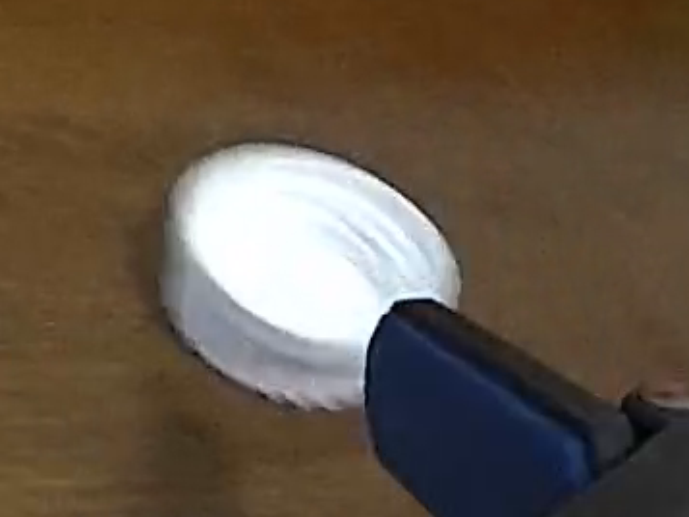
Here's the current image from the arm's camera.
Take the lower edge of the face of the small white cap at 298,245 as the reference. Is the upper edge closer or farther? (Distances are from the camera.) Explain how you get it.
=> Normal (right, down, forward): [0.34, -0.69, -0.64]
Result: farther
